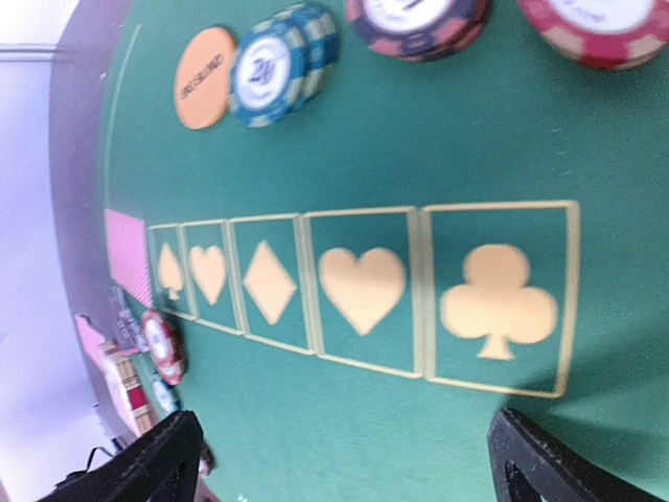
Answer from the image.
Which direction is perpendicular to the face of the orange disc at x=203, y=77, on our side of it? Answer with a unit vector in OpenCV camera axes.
x=-0.58, y=0.19, z=-0.79
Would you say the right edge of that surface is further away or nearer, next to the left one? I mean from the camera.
nearer
